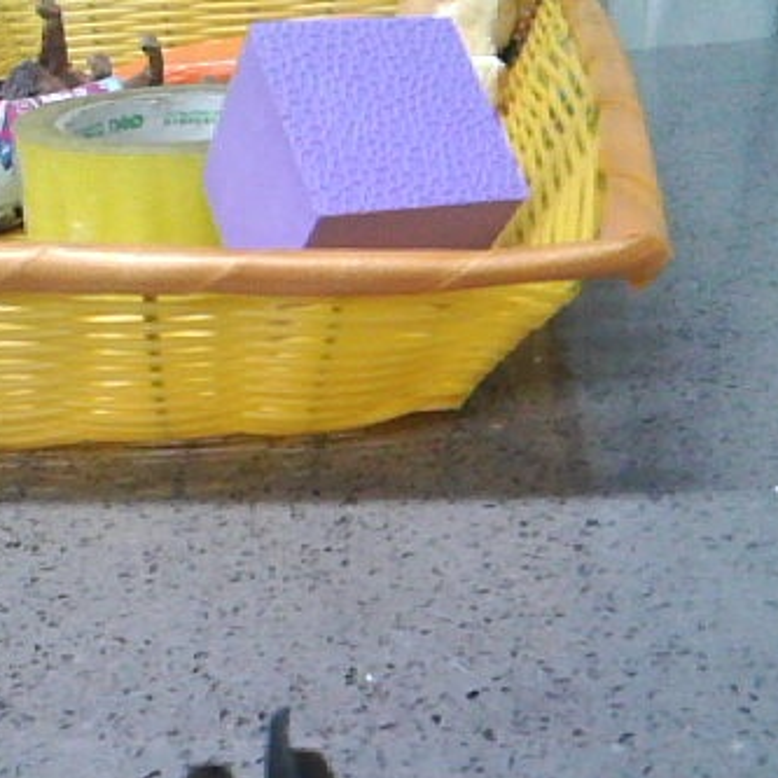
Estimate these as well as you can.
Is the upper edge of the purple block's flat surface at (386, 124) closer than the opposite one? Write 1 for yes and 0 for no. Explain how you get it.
Normal (right, down, forward): x=0.32, y=-0.51, z=-0.80
Result: 0
